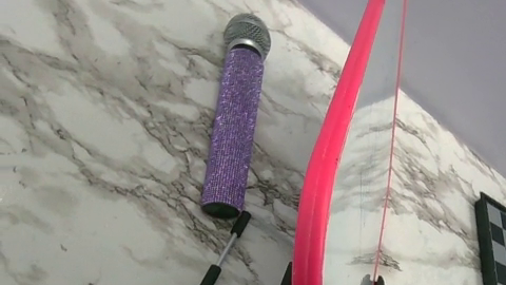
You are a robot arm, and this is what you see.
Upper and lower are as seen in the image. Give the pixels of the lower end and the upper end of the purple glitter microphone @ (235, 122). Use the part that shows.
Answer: (219, 217) and (254, 15)
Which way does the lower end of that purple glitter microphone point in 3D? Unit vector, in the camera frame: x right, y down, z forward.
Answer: (-0.14, 0.80, -0.59)
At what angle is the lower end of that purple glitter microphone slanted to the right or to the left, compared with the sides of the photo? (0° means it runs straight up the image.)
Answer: 10° left
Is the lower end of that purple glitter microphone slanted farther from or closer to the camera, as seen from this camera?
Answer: closer
